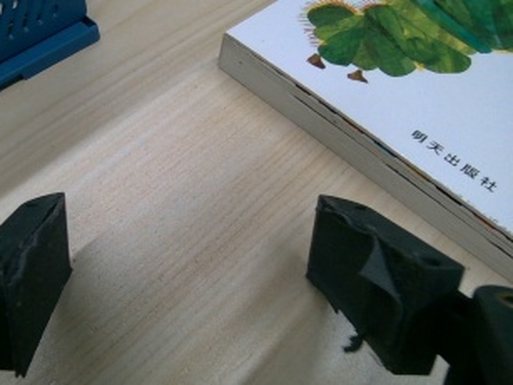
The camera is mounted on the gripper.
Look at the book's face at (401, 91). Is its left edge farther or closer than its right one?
closer
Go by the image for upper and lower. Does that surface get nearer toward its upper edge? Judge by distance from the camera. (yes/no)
no
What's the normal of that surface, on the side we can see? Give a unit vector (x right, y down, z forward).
(0.24, -0.49, -0.84)
